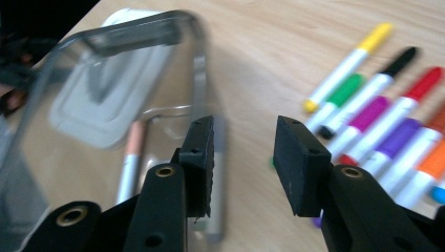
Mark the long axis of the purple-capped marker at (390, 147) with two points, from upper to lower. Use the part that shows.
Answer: (415, 119) and (367, 172)
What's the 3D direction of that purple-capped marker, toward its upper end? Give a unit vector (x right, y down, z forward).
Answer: x=0.70, y=-0.72, z=0.05
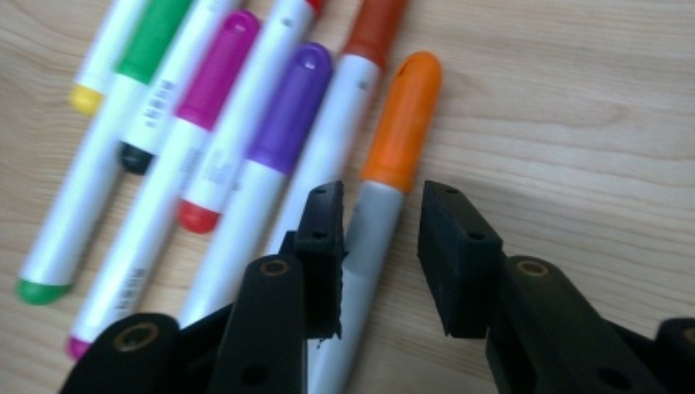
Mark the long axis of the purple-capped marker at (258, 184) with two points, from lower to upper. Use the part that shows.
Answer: (195, 330) and (319, 45)
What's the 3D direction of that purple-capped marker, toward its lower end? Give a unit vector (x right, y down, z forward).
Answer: x=-0.39, y=0.92, z=-0.06
